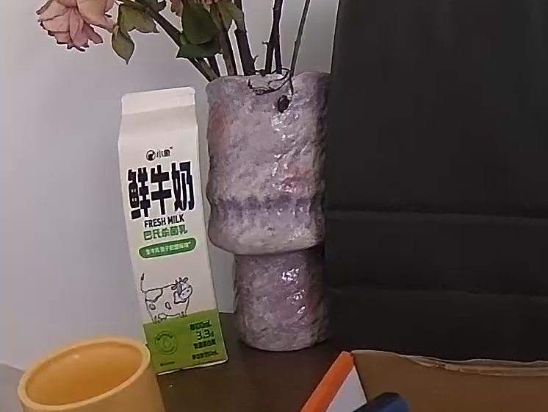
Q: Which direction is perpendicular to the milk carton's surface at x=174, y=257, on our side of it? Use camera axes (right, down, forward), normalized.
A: (0.17, 0.12, -0.98)
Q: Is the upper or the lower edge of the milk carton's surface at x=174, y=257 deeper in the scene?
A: Lower
